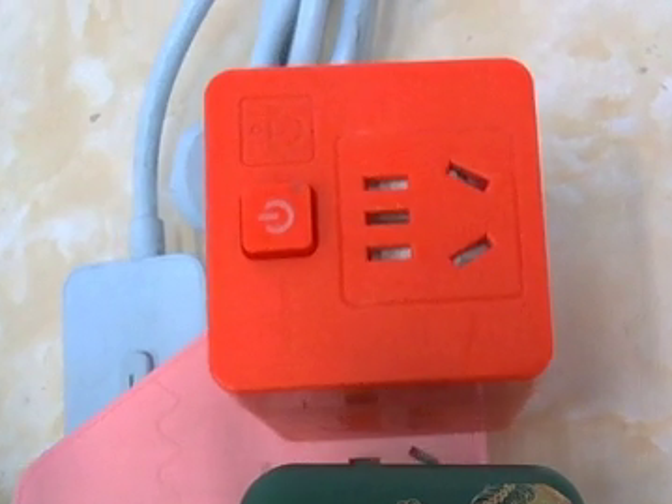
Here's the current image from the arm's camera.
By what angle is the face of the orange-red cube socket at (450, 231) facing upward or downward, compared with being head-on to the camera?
Upward by 26 degrees
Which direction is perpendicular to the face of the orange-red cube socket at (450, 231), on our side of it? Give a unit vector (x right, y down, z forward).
[-0.04, -0.42, -0.91]
